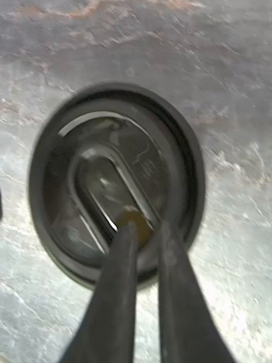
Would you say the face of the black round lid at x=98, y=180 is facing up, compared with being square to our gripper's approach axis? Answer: Yep.
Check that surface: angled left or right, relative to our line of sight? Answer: Left.
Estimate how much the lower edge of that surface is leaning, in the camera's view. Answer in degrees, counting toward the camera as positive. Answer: -6
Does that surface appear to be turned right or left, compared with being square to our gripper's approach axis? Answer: Left.
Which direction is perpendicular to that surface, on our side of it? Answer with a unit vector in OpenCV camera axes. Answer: (-0.26, 0.11, -0.96)
